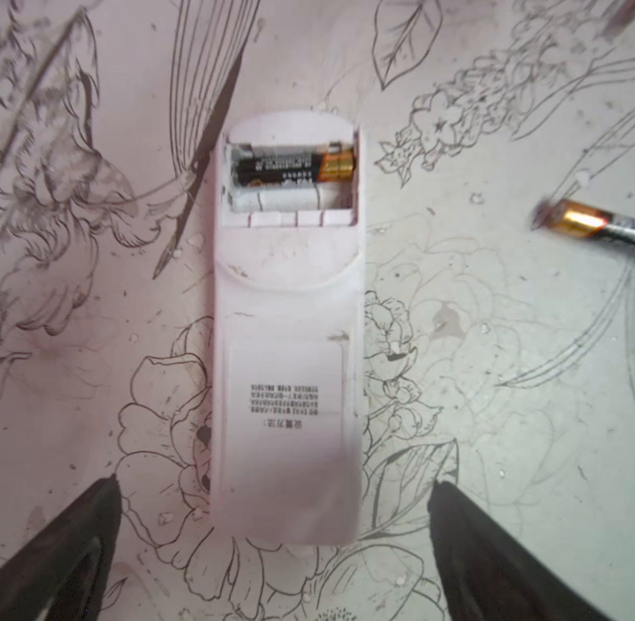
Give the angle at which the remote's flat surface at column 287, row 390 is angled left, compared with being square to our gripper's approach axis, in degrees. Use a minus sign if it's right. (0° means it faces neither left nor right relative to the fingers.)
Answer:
11
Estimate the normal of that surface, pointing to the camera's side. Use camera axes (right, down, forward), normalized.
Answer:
[-0.02, -0.03, -1.00]
